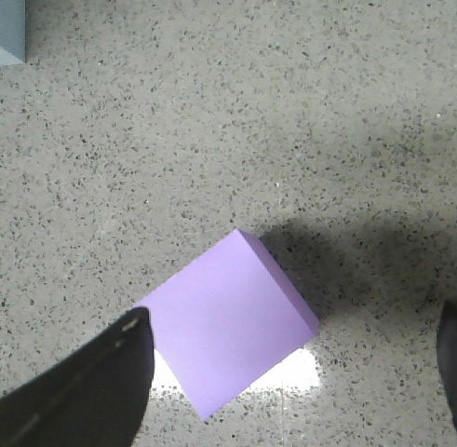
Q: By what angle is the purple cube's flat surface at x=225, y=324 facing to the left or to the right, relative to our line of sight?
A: 13° left
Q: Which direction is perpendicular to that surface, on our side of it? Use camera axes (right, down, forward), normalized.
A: x=-0.21, y=-0.10, z=-0.97
